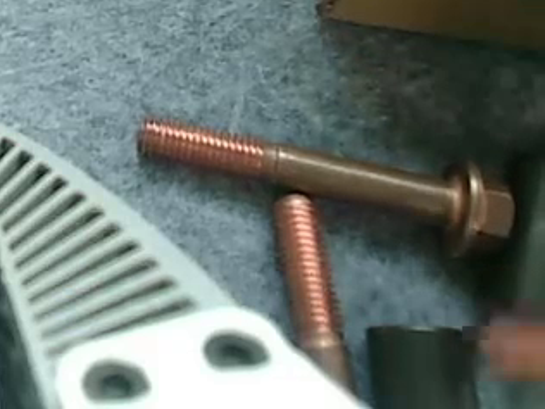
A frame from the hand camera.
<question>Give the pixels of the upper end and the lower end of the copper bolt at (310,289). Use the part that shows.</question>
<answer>(288,194) and (334,392)</answer>
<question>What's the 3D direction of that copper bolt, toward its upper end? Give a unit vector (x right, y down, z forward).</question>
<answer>(-0.16, -0.95, 0.26)</answer>
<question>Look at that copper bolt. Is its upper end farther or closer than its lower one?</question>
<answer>Farther.</answer>
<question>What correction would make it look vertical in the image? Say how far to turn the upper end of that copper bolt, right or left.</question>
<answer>Turn it right by 13 degrees.</answer>
